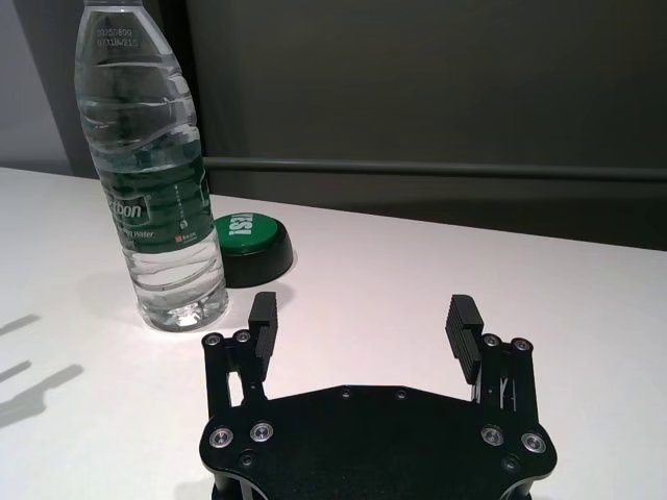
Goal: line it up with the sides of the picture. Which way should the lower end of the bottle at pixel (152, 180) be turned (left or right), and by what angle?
turn it left by 14 deg
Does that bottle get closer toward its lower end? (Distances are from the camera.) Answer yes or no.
no
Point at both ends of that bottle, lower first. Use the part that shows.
(189, 330) and (108, 0)
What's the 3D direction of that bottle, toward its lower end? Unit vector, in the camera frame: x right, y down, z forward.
x=0.02, y=0.88, z=0.48
